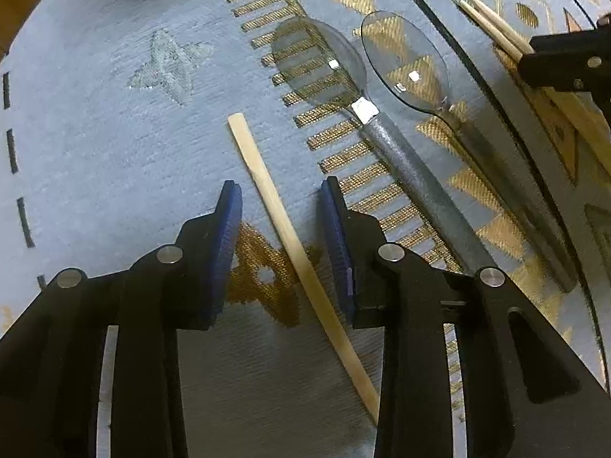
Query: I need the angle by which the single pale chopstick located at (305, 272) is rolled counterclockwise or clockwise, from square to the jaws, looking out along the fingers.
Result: 30 degrees counterclockwise
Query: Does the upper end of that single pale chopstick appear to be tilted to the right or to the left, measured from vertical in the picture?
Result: to the left
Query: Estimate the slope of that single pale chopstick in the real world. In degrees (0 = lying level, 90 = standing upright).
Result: 1 degree
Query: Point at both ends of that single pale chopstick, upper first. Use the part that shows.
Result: (233, 114) and (383, 421)
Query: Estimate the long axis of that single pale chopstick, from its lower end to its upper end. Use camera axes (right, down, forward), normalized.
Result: (-0.42, -0.91, 0.00)
